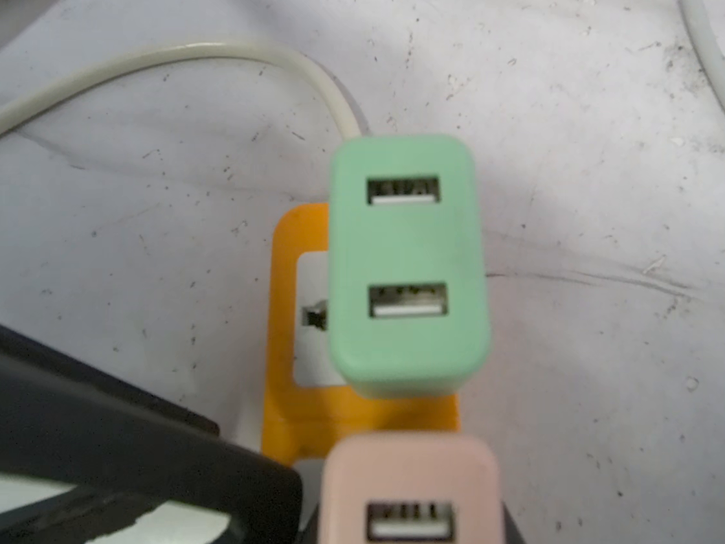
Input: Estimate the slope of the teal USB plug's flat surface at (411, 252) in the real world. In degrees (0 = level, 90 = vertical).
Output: 1 degree.
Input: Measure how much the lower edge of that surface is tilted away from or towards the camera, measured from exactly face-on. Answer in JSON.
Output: {"direction": "towards", "degrees": 21}
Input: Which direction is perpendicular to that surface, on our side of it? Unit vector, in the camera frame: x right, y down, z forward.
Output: [-0.10, -0.32, -0.94]
